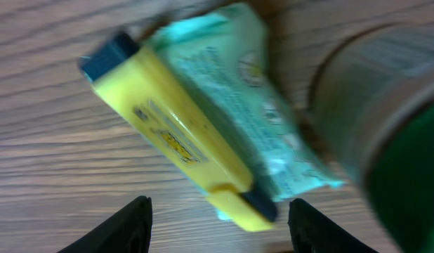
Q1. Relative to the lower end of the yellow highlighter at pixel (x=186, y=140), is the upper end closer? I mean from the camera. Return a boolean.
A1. true

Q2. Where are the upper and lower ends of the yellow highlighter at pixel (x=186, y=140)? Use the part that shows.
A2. (x=97, y=45) and (x=270, y=229)

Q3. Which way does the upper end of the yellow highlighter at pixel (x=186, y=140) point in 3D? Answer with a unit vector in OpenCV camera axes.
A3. x=-0.62, y=-0.72, z=-0.32

